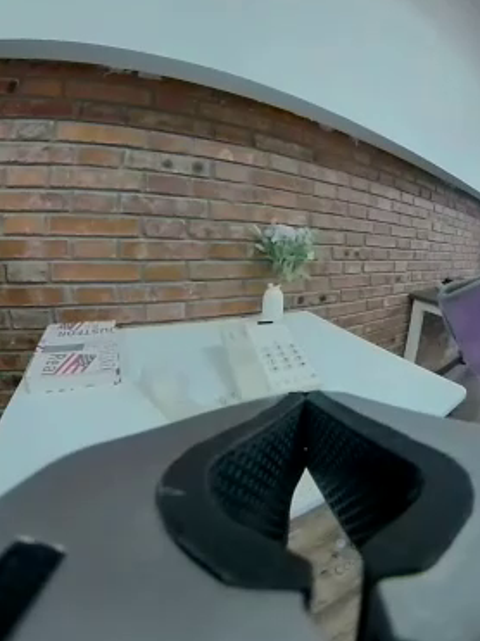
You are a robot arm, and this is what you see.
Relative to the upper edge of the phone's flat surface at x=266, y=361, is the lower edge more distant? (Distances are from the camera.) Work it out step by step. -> Normal (right, down, forward): [0.06, -0.82, -0.57]
Result: no
